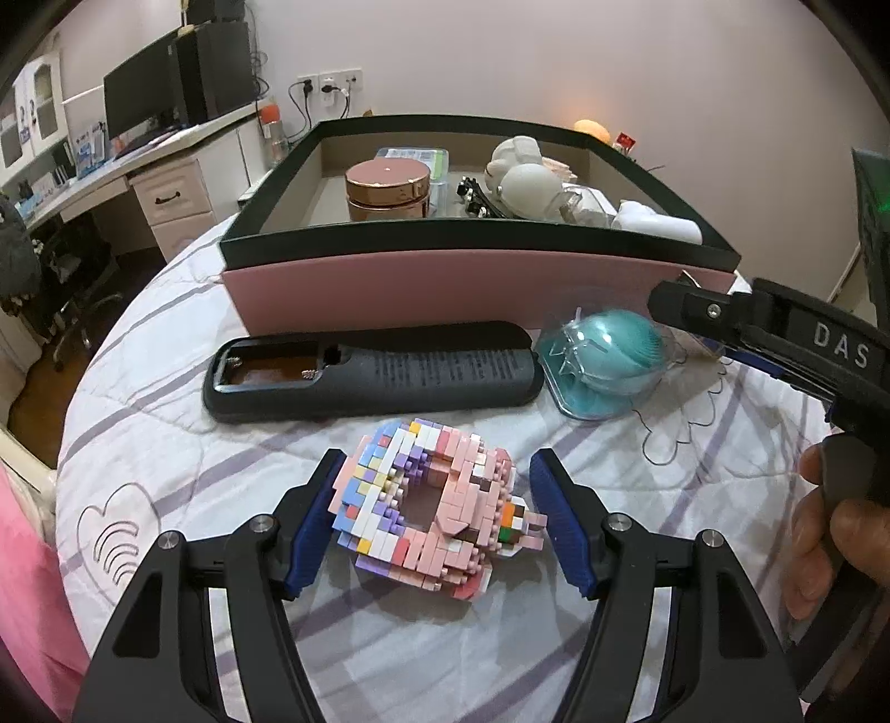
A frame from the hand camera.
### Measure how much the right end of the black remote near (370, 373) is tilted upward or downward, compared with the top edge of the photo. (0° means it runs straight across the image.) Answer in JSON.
{"direction": "up", "degrees": 3}

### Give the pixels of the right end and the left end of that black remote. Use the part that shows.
(543, 363) and (200, 383)

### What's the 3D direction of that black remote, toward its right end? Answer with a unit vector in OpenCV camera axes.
[0.99, -0.05, 0.14]

